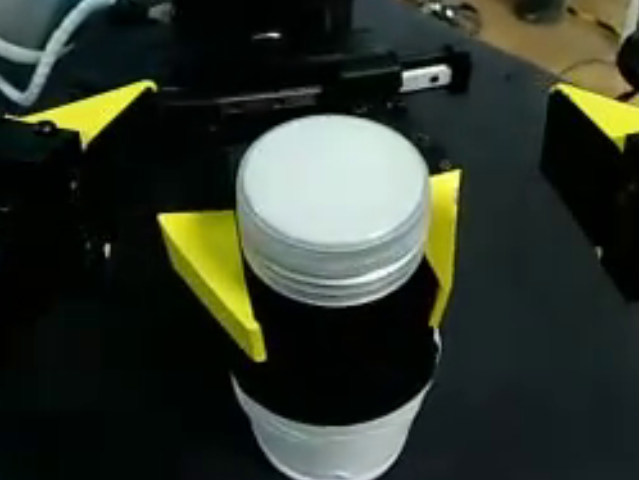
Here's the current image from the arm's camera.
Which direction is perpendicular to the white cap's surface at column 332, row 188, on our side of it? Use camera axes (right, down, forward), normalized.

[-0.03, -0.49, -0.87]

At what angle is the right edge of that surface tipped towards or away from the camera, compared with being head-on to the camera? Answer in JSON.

{"direction": "towards", "degrees": 1}

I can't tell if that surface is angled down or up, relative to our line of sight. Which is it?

up

